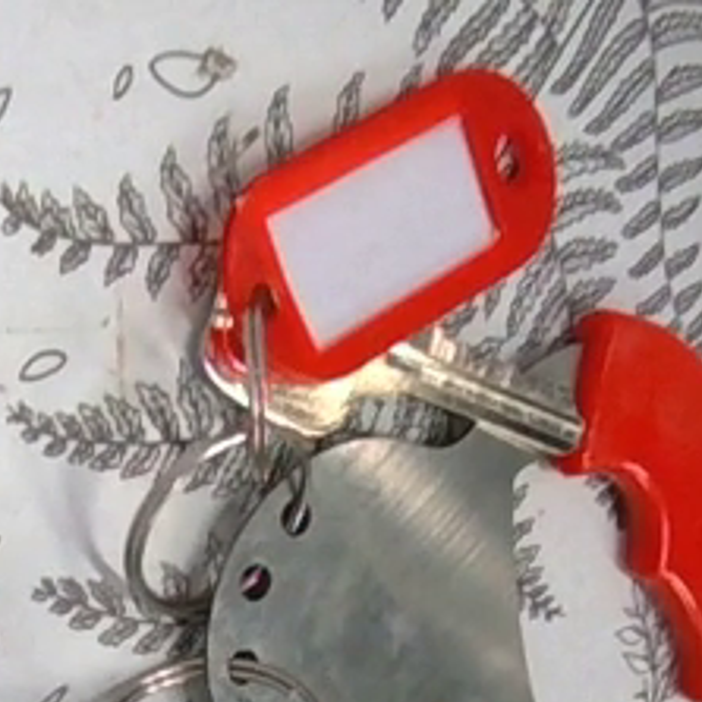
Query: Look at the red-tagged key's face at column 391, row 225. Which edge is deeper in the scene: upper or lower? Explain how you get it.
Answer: Normal (right, down, forward): [0.65, -0.11, -0.75]
Result: the upper edge
